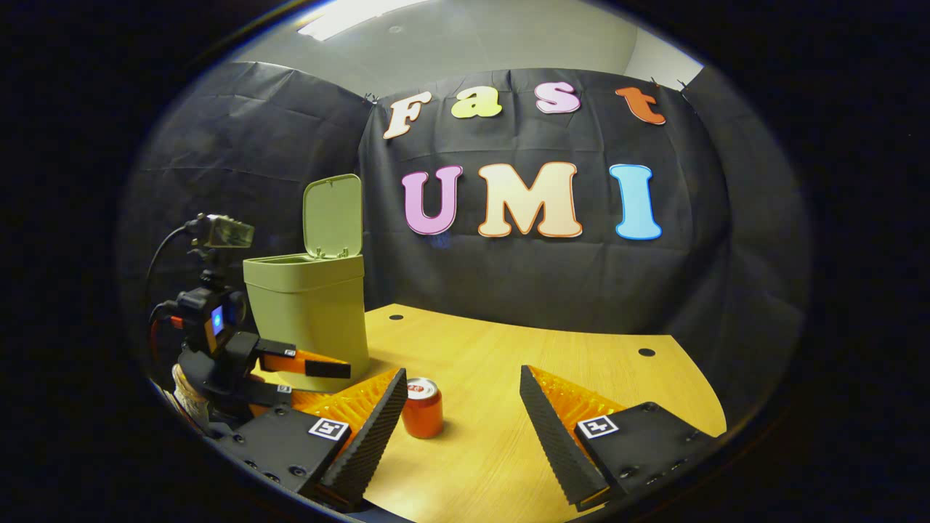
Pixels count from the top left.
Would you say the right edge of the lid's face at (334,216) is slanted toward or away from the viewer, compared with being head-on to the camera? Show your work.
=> Normal (right, down, forward): x=-0.25, y=0.19, z=-0.95
Result: Toward the viewer
